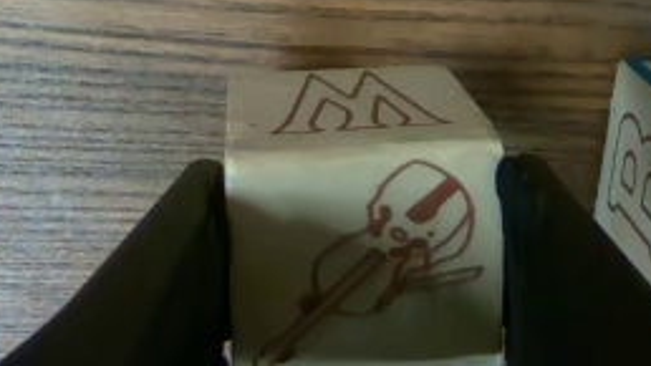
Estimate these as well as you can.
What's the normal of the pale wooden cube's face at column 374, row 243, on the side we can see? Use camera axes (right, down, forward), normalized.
x=0.07, y=0.33, z=-0.94
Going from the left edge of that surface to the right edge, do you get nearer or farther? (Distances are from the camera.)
farther
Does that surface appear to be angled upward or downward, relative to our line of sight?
downward
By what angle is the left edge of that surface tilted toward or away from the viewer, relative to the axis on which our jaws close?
toward the viewer by 7 degrees
